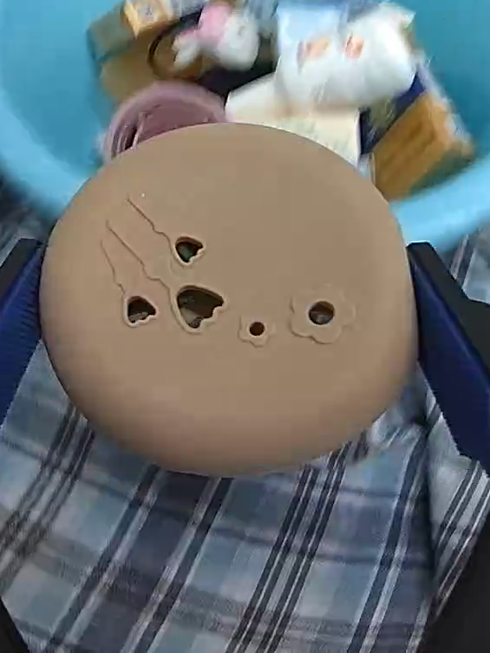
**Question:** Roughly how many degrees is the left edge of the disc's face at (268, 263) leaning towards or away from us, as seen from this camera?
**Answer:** 3° towards

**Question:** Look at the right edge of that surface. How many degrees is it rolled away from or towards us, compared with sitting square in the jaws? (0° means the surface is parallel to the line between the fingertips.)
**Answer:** 2° towards

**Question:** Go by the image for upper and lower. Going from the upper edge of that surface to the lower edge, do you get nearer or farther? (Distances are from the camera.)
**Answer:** nearer

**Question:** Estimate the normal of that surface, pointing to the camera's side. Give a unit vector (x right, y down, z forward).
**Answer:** [0.02, -0.27, -0.96]

